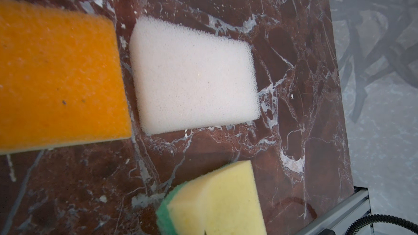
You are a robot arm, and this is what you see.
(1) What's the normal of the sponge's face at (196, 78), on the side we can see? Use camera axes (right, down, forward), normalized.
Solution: x=0.58, y=-0.19, z=-0.79
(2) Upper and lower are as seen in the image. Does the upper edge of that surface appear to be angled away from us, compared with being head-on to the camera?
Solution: Yes
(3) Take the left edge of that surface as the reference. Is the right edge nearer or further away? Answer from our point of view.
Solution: Further away
